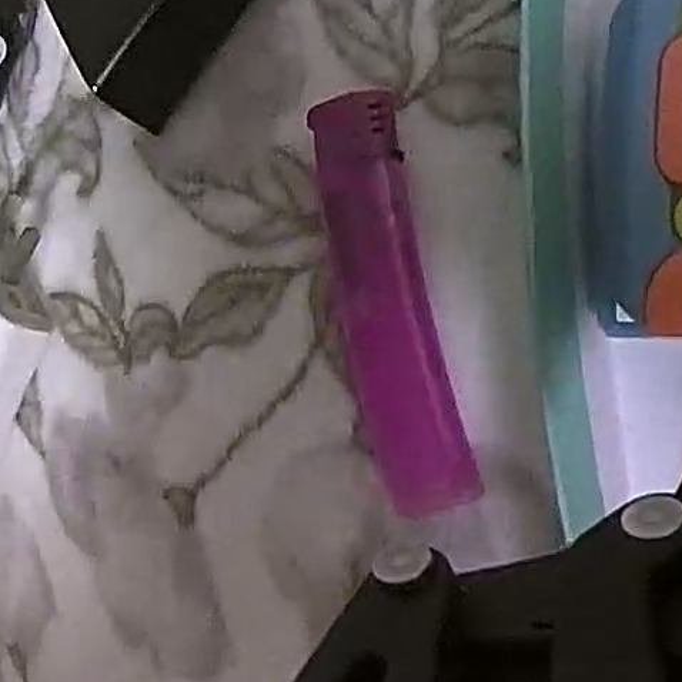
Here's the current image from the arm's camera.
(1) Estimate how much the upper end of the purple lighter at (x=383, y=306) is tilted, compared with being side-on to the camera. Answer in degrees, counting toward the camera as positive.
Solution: -7
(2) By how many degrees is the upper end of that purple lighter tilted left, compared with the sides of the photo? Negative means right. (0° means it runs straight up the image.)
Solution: 12
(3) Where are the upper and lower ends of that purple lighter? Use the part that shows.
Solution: (x=351, y=92) and (x=439, y=515)
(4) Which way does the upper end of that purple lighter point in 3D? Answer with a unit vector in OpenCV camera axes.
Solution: (-0.20, -0.98, 0.09)
